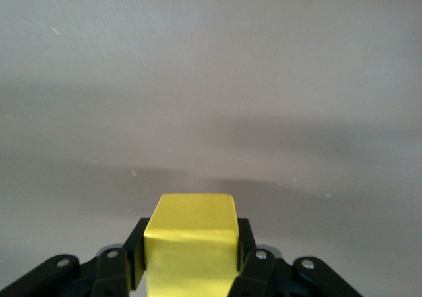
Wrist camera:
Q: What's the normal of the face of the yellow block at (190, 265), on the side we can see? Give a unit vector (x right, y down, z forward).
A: [0.02, 0.29, -0.96]
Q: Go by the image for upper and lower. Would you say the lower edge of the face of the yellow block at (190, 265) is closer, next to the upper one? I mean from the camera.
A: Nope
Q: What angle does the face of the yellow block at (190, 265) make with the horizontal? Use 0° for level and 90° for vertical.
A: 4 degrees
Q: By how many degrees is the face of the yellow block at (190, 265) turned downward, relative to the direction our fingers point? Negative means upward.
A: 8
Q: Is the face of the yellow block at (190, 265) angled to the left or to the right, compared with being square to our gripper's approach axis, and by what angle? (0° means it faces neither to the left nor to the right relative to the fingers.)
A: 1 degree right
